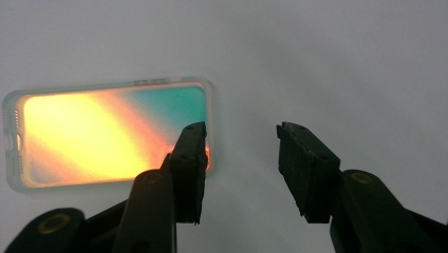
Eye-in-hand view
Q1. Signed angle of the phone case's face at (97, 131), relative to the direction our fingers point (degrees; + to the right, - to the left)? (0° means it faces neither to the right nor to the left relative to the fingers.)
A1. 0

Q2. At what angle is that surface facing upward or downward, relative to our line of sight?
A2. 1 degree up

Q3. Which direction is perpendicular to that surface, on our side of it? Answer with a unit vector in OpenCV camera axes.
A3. (0.01, -0.03, -1.00)

